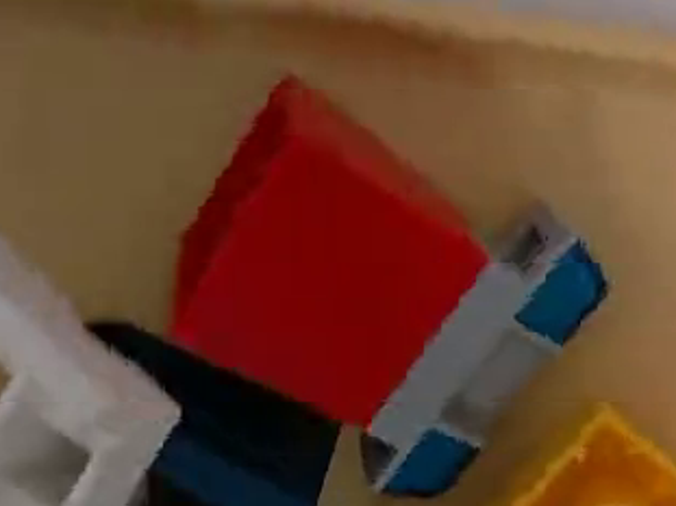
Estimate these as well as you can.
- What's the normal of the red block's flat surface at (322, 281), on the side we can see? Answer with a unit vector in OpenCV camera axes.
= [0.02, 0.28, -0.96]
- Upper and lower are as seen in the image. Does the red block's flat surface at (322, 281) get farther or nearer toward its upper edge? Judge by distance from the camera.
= nearer
